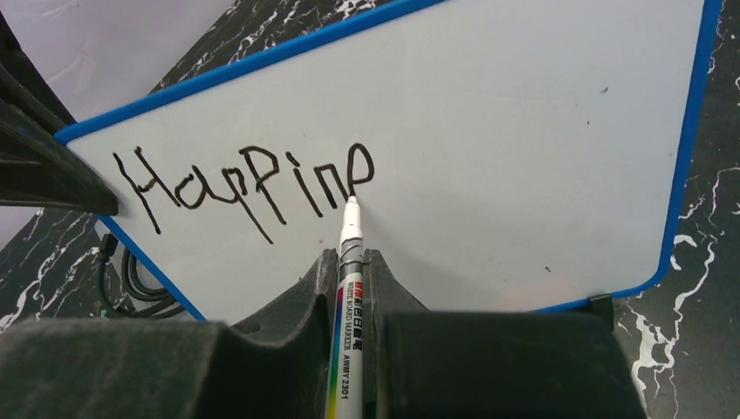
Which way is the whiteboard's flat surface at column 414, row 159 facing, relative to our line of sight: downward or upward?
down
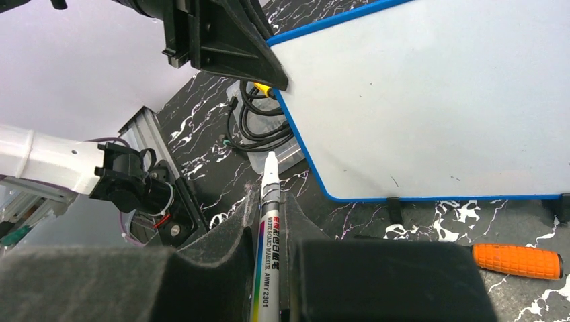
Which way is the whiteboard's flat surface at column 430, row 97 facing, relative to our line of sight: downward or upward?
down
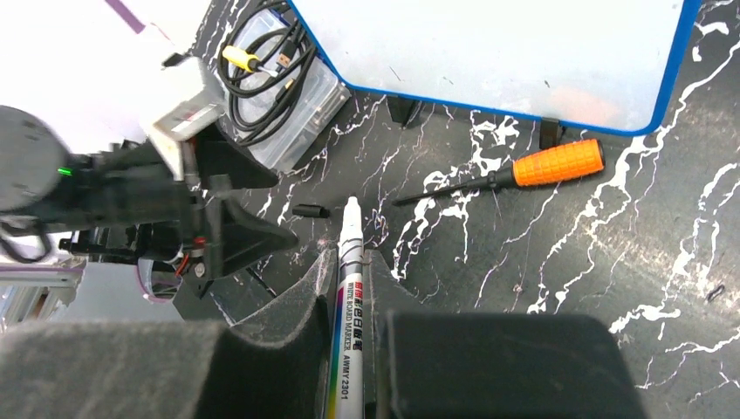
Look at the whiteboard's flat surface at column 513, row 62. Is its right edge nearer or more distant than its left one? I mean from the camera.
nearer
